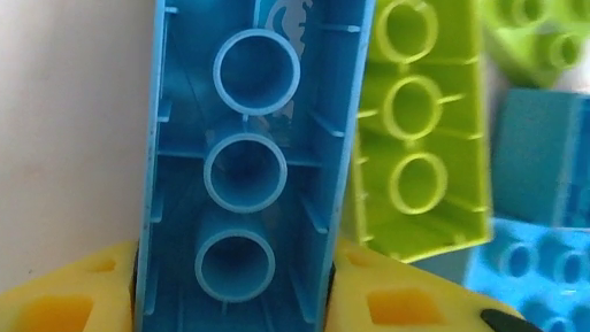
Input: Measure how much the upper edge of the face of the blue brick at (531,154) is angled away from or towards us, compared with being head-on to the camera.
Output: away from us by 5°
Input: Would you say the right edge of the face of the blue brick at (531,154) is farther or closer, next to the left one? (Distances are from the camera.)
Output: closer
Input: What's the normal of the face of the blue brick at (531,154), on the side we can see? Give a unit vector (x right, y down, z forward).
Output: (-0.89, -0.07, -0.45)
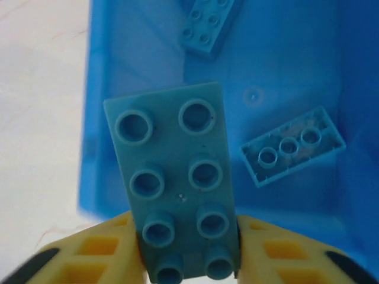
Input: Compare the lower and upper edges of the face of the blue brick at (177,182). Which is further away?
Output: the lower edge
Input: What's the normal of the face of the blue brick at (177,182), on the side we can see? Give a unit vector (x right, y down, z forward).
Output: (0.02, 0.24, -0.97)
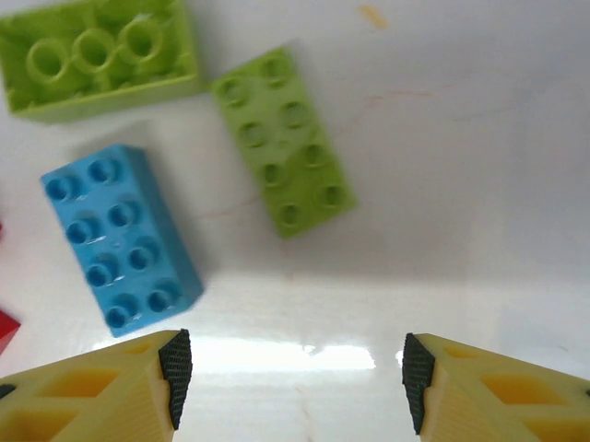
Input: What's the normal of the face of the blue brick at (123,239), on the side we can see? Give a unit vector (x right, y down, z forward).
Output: (0.00, 0.09, -1.00)
